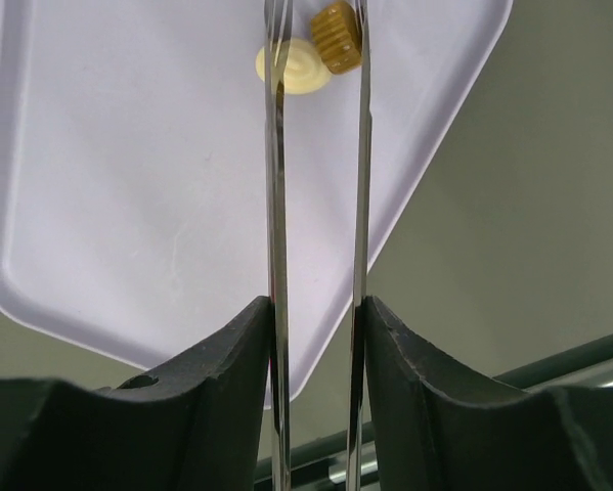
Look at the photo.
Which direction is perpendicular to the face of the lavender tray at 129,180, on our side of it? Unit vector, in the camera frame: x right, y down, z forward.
[-0.09, 0.41, -0.91]
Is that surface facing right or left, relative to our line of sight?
left
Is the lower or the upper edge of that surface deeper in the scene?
lower
